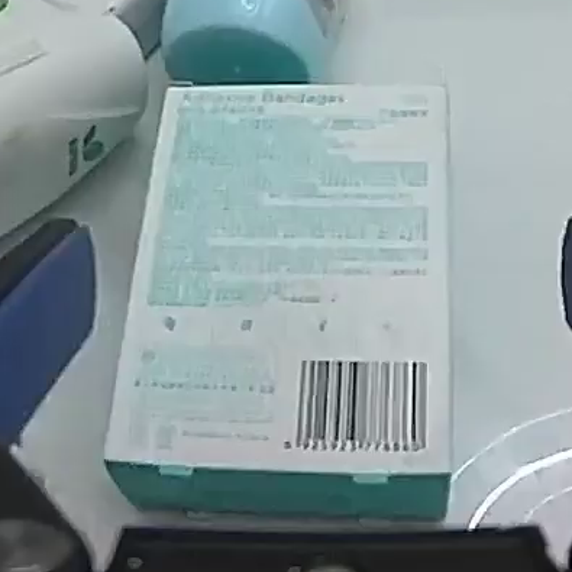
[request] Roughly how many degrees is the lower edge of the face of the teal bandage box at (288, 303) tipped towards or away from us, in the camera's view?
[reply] 28 deg towards us
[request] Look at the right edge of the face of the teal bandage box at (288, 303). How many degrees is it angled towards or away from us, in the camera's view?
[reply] 5 deg towards us
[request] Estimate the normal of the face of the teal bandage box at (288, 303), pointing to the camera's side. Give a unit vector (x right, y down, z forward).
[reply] x=-0.08, y=-0.49, z=-0.87
